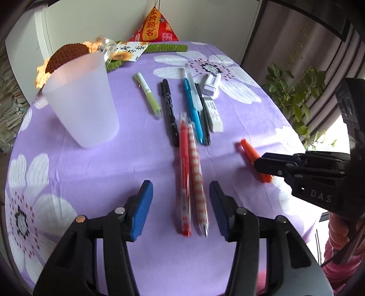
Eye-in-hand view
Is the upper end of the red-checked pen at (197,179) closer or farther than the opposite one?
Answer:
farther
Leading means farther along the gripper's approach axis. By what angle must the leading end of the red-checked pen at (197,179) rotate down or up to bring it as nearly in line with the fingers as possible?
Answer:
turn it 47 degrees down
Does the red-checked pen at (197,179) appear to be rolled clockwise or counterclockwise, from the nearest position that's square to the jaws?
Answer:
counterclockwise
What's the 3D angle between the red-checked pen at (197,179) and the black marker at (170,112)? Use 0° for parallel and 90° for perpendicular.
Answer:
6 degrees
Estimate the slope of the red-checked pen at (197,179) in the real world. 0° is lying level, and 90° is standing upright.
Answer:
2 degrees
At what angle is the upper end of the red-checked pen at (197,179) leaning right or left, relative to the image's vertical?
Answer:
8 degrees left
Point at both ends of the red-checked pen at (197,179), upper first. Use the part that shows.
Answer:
(188,121) and (205,237)
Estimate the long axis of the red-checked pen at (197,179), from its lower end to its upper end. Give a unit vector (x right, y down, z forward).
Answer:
(-0.10, -0.88, 0.46)
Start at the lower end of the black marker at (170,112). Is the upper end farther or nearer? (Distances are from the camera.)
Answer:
farther
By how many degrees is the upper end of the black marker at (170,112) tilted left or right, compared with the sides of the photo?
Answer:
12 degrees left
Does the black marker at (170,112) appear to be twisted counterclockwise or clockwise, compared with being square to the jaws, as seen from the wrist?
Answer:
counterclockwise
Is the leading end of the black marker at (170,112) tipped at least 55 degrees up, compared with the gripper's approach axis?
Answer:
no
